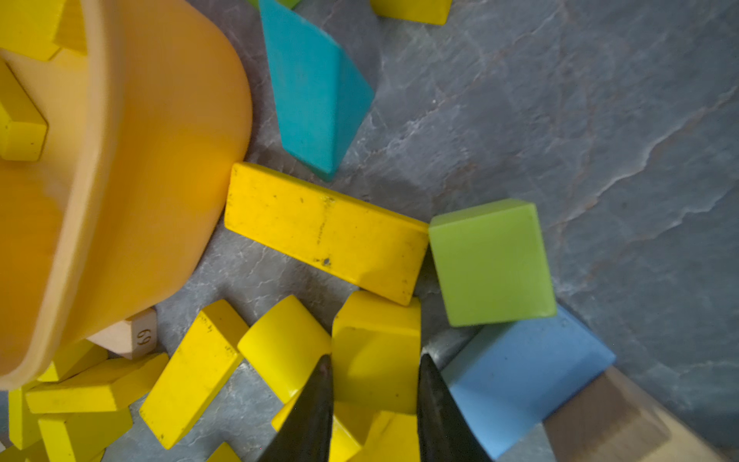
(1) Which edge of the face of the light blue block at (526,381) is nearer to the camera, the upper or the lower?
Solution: the upper edge
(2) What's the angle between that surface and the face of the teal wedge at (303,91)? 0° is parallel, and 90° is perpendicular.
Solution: 45°
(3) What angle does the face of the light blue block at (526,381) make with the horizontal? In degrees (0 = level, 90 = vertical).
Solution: 1°
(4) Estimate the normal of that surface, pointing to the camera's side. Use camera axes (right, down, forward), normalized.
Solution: (-0.27, 0.15, -0.95)
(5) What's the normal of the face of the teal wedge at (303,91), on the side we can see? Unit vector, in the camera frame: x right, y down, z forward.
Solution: (-0.53, 0.70, -0.48)
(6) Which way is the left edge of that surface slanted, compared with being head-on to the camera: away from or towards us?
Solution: away from us
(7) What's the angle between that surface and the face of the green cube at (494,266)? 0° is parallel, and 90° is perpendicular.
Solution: 44°
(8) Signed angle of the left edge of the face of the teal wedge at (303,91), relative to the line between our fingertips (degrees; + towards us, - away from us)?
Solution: -31
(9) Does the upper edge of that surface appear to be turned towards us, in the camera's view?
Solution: yes
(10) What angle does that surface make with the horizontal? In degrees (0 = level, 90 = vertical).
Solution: 45°
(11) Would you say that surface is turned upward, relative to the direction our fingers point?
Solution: no
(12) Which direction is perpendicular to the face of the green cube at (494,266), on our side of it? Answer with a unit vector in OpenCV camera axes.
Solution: (-0.29, 0.15, -0.94)
